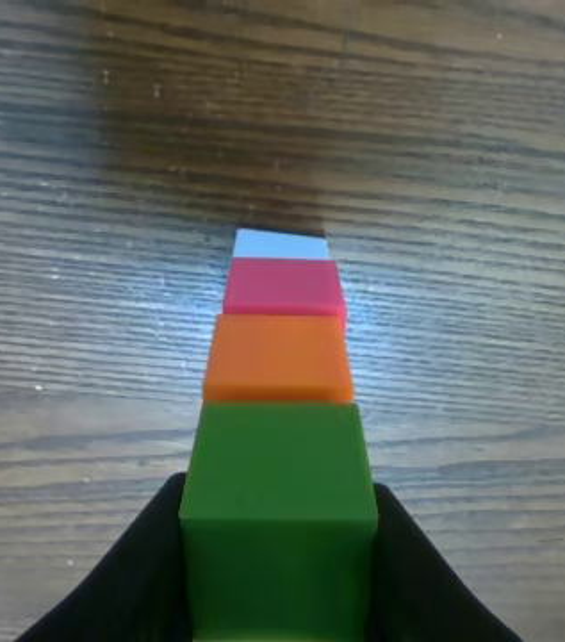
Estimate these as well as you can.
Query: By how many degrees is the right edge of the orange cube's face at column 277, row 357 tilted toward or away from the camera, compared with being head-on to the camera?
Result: away by 2 deg
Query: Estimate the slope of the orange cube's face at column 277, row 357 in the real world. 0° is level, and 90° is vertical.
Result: 84 deg
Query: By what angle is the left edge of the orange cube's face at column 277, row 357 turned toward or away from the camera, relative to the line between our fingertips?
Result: 0 deg
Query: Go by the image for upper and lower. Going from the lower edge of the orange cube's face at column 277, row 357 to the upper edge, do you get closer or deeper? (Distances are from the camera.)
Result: deeper
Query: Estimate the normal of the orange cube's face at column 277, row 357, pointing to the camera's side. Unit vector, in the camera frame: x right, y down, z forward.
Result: (0.02, -0.84, -0.54)
